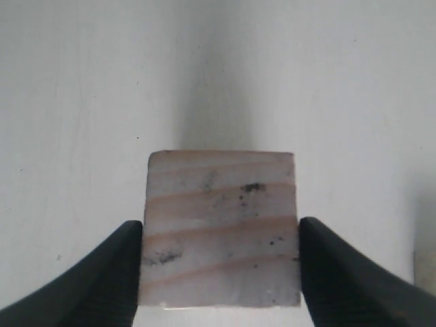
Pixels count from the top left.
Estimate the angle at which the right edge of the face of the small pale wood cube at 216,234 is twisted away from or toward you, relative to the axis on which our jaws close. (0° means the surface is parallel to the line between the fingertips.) 1 degree toward
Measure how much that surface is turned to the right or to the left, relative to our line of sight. 1 degree right
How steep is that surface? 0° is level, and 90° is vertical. 1 degree
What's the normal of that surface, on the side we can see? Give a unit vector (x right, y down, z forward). (0.01, -0.22, -0.98)
